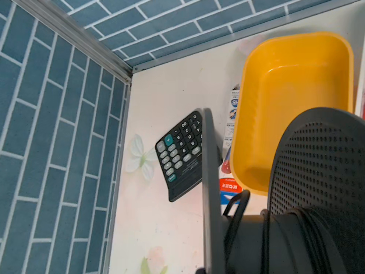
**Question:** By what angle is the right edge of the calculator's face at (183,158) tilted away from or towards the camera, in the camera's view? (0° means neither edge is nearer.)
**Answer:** 36° towards

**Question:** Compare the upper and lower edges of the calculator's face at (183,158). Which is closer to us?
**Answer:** lower

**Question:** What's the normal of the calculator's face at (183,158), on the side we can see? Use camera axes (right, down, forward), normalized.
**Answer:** x=-0.55, y=-0.41, z=-0.73

